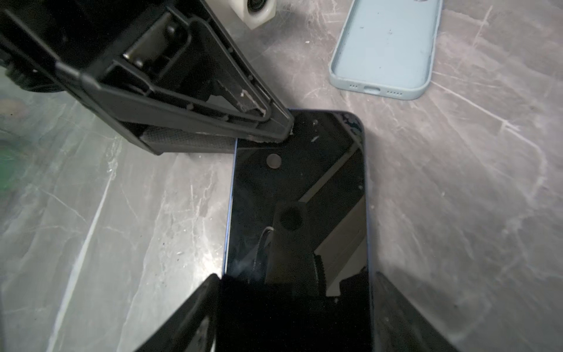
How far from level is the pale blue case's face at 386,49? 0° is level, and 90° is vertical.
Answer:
1 degree
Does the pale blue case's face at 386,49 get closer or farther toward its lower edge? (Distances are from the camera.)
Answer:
closer
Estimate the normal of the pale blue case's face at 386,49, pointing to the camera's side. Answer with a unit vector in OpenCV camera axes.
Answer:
x=-0.19, y=-0.38, z=-0.91
